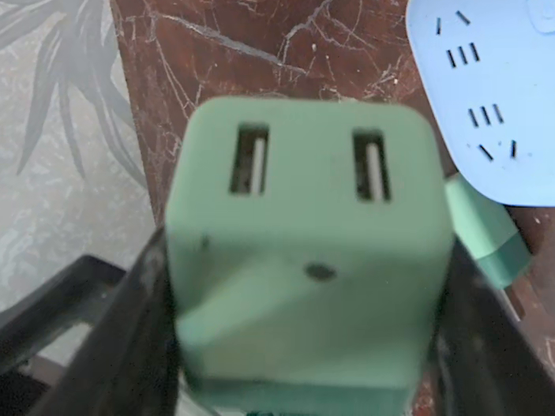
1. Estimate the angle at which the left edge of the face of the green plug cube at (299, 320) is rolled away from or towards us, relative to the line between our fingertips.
3° away
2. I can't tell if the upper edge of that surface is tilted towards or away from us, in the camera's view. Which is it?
towards
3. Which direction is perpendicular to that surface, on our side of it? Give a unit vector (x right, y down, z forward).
(-0.06, 0.73, -0.68)
